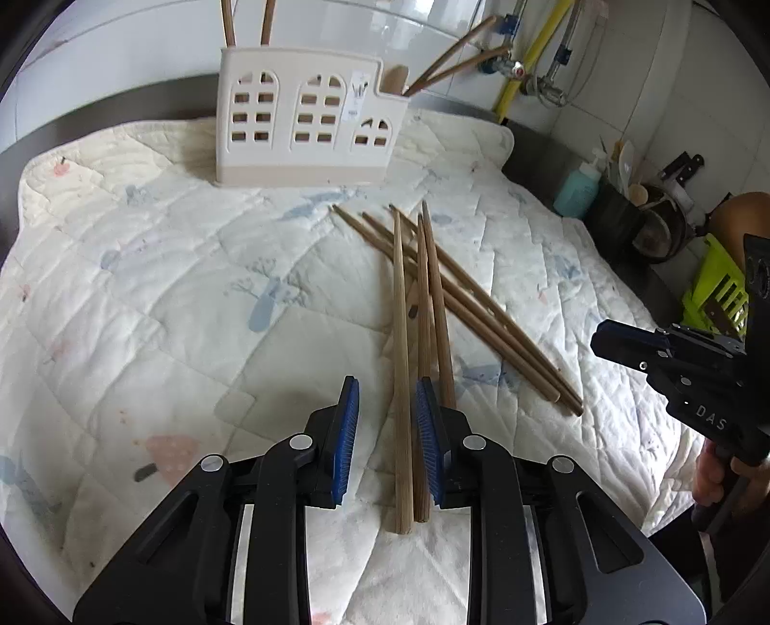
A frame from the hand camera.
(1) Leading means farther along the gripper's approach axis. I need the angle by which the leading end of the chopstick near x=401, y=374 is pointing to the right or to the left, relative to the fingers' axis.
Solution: 0 deg
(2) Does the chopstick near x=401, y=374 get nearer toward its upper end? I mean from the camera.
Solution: No
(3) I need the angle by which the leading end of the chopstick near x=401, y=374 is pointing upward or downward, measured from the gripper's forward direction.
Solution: 34 deg upward
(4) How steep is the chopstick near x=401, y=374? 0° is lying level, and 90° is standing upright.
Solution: 1 deg
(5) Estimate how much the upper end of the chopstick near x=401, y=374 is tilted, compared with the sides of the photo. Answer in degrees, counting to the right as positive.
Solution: -1
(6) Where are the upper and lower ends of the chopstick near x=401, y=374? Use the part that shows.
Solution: x=396, y=211 and x=404, y=534
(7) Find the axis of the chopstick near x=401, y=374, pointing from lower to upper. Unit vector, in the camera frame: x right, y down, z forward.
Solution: (0.01, -0.76, 0.65)
